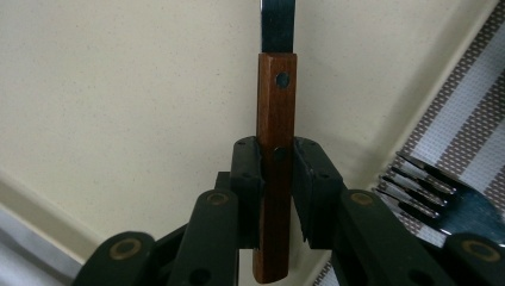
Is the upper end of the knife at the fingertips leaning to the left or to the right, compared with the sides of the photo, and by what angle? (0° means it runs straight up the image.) right by 1°
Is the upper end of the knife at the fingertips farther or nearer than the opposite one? nearer
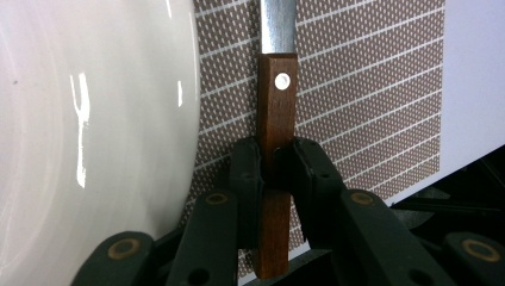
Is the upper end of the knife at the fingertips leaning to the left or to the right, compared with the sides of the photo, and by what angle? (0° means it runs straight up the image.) right by 1°
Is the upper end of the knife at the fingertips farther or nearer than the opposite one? nearer
